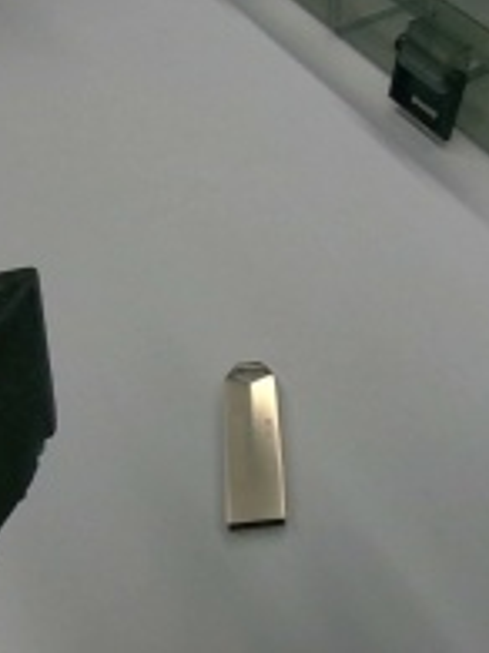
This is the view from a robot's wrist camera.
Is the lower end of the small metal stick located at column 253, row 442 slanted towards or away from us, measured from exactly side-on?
towards us
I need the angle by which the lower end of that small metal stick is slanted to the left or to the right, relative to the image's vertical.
to the right by 2°
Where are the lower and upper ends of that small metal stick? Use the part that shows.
column 255, row 525 and column 251, row 362
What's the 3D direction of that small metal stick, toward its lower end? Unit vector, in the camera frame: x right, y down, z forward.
(0.02, 0.80, -0.60)
